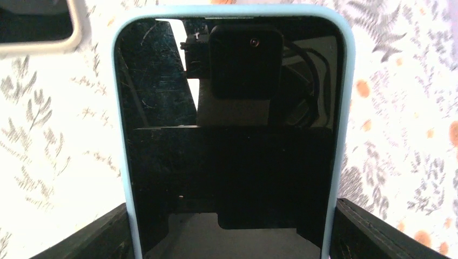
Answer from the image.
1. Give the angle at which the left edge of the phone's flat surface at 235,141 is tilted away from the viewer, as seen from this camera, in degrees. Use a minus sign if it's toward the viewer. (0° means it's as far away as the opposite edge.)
0
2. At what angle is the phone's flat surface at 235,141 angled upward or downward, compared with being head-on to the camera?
17° down
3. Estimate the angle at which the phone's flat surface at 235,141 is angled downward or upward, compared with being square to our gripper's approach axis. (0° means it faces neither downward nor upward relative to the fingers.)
11° up
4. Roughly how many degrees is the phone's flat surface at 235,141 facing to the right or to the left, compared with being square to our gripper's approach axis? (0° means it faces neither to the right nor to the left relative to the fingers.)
1° right
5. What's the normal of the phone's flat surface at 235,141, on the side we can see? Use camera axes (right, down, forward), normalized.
[-0.02, 0.24, -0.97]
